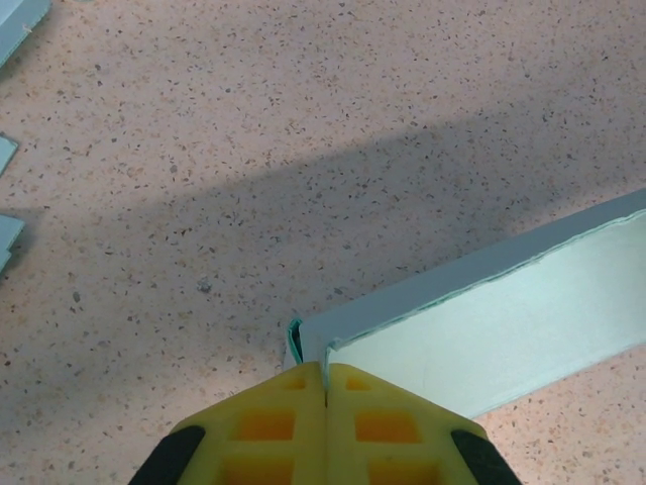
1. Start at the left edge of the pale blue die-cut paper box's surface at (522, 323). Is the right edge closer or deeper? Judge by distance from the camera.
Deeper
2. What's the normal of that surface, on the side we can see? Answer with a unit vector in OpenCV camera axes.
[0.20, 0.05, -0.98]
